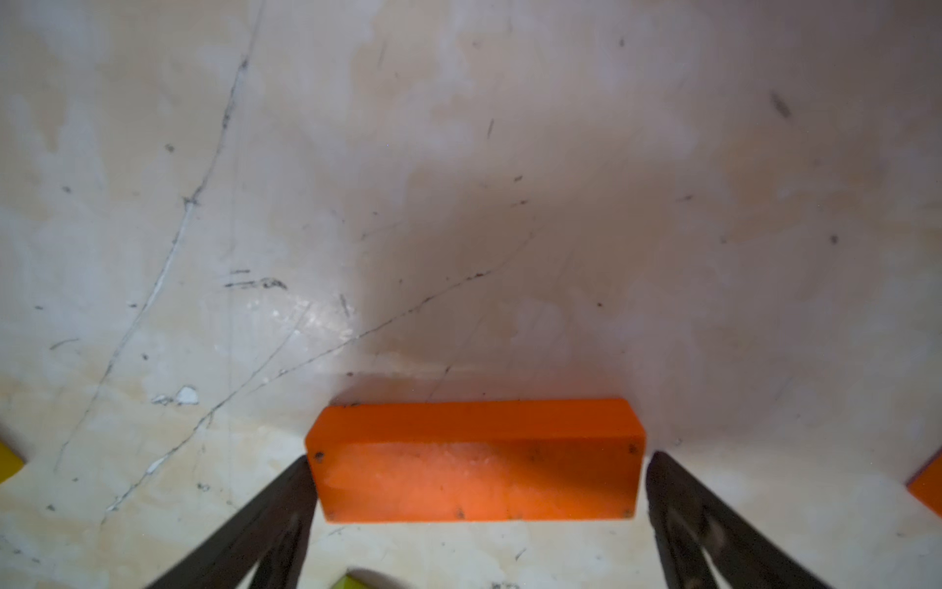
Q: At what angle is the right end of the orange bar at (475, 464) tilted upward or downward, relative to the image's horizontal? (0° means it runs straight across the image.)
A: 1 degree up
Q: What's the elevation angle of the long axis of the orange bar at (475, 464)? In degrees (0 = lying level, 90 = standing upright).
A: 1 degree
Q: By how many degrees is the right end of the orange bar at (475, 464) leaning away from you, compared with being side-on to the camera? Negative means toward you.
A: -2
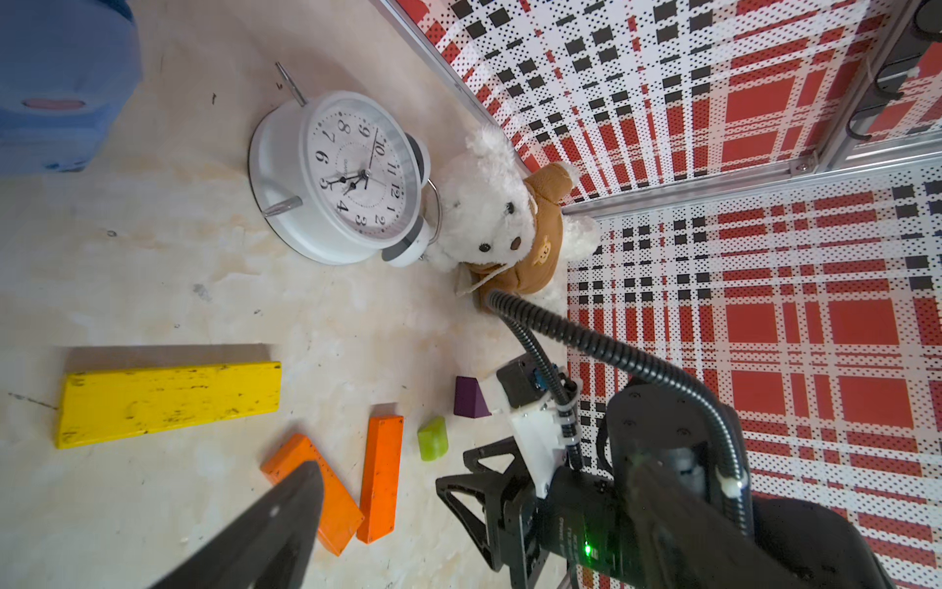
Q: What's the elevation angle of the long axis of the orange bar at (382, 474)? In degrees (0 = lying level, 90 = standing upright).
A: 0 degrees
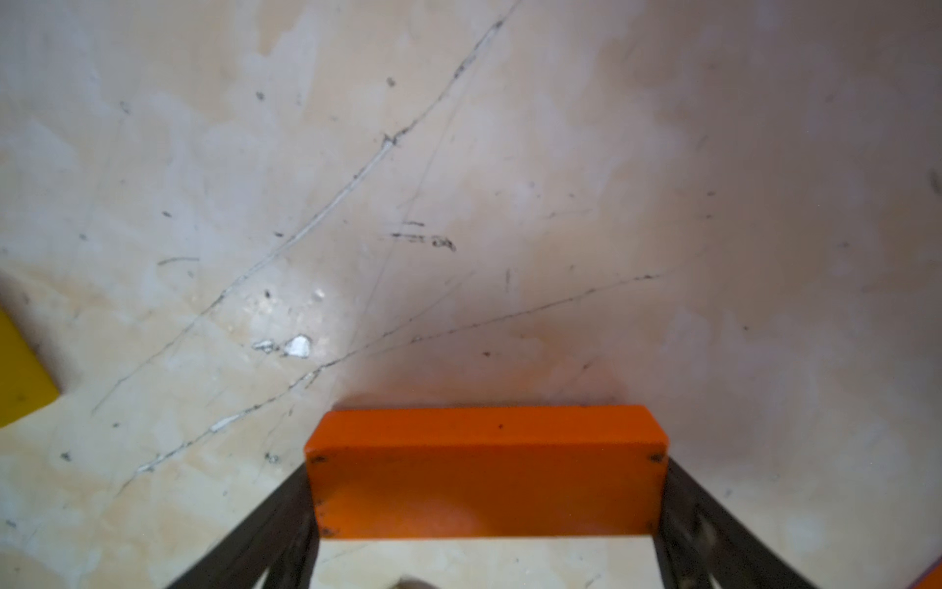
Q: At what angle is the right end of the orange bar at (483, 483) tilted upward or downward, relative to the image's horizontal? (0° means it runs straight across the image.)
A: 5 degrees down
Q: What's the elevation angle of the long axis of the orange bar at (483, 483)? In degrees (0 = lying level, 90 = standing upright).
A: 3 degrees
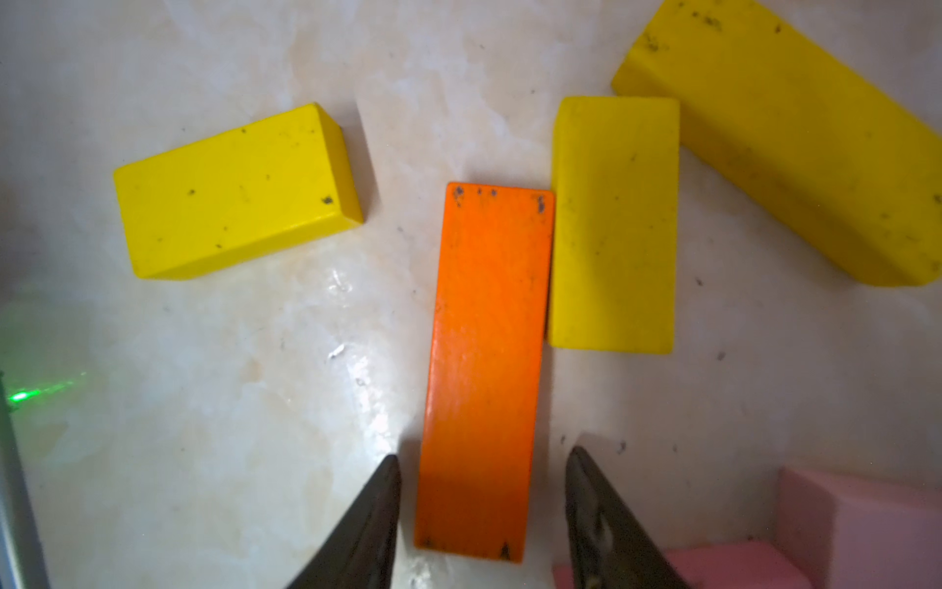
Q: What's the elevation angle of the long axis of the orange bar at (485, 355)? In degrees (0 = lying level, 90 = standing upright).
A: 1 degree
